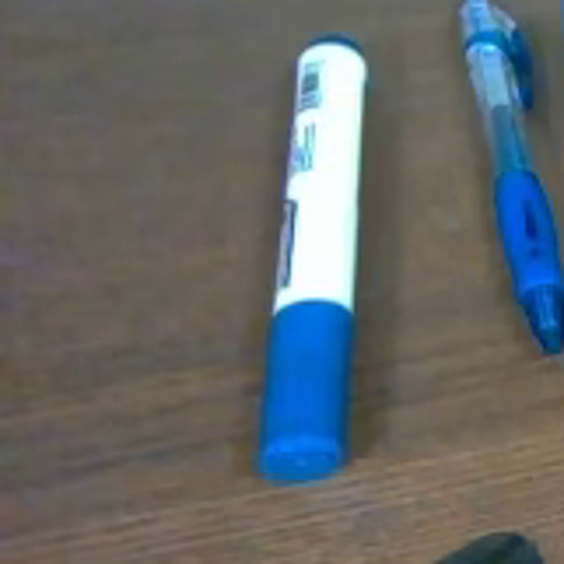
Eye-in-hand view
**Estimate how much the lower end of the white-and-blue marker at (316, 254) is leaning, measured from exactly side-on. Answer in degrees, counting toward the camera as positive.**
43

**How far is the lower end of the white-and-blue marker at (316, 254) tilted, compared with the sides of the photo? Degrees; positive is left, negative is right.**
4

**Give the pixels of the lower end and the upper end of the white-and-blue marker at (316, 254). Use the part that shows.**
(302, 479) and (332, 36)

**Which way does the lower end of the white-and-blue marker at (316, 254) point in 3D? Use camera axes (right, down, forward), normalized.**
x=-0.04, y=0.75, z=-0.65

